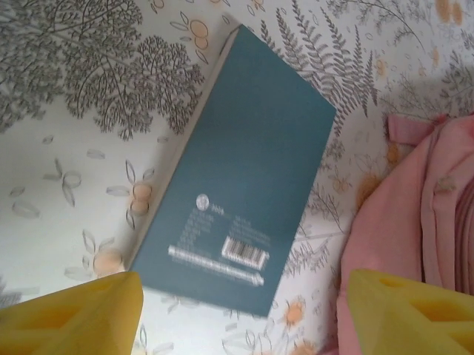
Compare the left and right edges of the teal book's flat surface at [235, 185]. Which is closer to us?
Left.
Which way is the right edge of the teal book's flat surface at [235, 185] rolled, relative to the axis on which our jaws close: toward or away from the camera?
Away.
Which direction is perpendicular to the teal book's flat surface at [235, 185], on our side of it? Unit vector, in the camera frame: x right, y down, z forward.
x=0.54, y=0.00, z=-0.84
